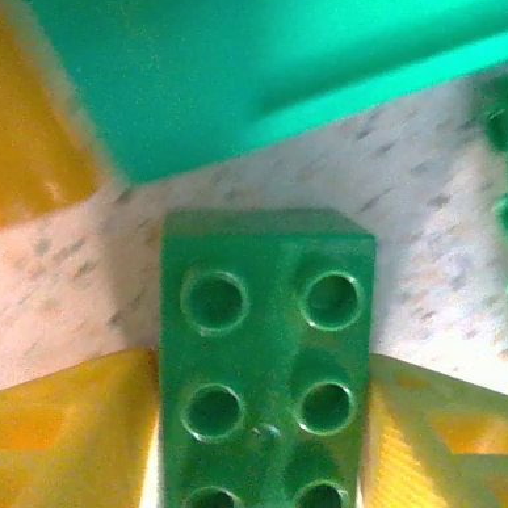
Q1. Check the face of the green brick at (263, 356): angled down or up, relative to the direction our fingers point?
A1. Up

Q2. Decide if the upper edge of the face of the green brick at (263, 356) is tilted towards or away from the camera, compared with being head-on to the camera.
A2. Towards

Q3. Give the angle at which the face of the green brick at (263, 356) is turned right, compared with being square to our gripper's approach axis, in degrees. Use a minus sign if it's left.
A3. 3

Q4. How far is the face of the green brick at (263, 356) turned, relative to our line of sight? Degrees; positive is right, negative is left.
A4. 5

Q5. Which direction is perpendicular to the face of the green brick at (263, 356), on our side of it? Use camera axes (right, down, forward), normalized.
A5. (0.06, 0.29, -0.96)

